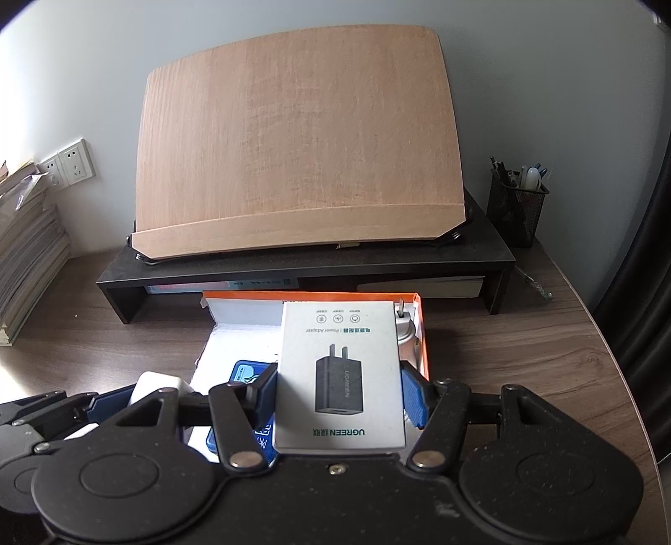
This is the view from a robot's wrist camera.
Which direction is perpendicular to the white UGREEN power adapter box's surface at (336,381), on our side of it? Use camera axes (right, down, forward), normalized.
x=-0.03, y=-0.64, z=-0.77
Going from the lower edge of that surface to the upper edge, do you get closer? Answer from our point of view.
No.
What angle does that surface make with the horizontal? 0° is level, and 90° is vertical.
12 deg.
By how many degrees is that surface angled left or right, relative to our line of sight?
Left by 2 deg.
